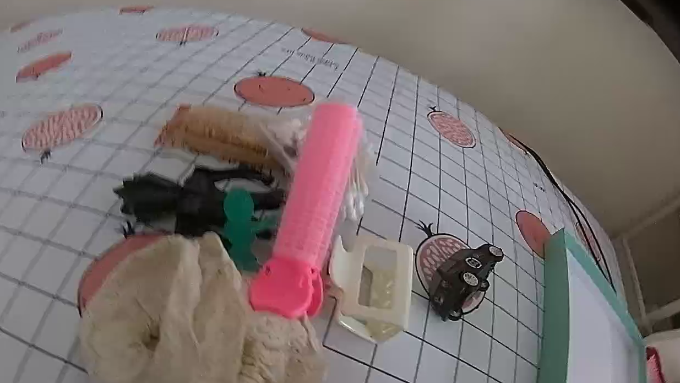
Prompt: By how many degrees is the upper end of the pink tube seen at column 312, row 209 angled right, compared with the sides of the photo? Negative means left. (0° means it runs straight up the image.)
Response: 16

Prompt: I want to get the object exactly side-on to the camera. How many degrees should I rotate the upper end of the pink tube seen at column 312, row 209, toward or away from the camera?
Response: Turn it toward the camera by 14 deg

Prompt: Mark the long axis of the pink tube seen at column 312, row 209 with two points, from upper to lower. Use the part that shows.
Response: column 343, row 103 and column 281, row 317

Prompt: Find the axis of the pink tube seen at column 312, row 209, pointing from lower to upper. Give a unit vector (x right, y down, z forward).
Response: [0.26, -0.92, 0.29]

